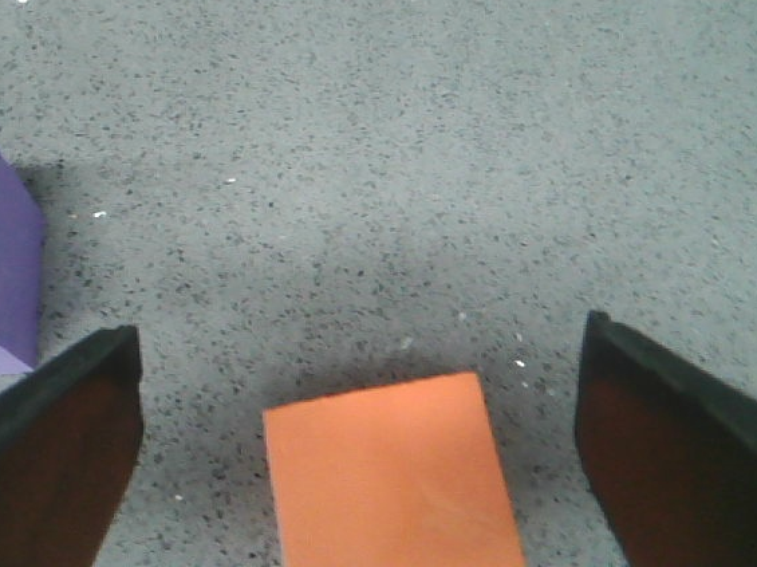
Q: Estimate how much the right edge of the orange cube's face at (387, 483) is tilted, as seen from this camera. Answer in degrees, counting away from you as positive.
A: 10
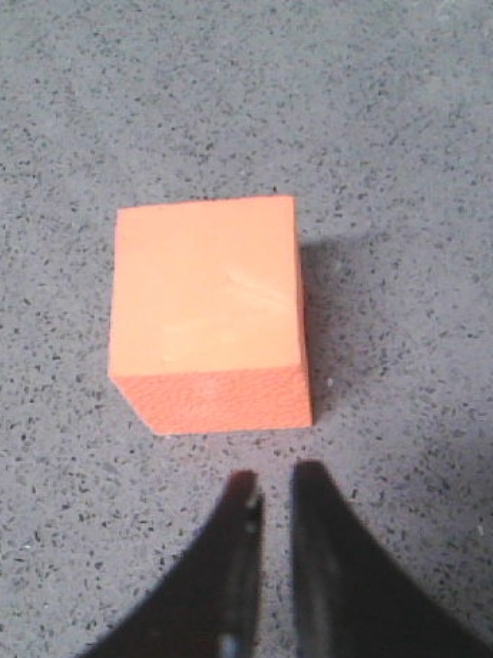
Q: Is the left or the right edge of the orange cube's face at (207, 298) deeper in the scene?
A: the left edge
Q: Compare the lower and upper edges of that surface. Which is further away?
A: the upper edge
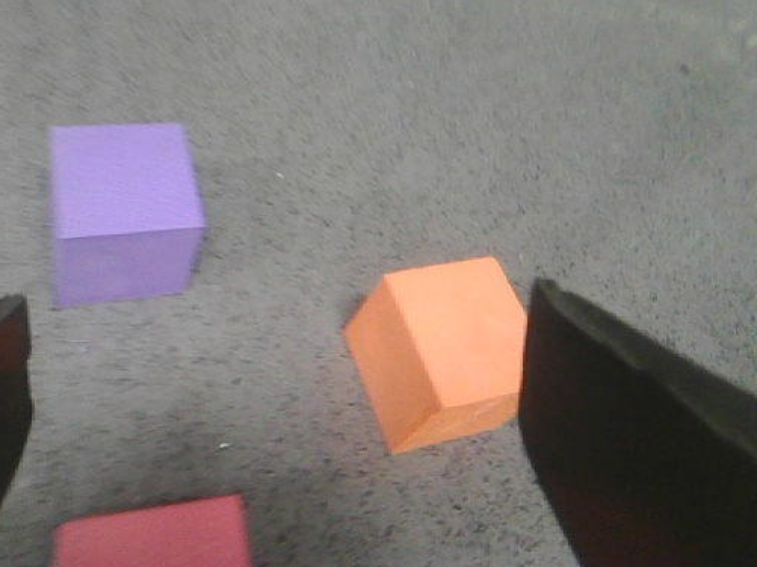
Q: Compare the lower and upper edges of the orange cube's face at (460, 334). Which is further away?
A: the upper edge
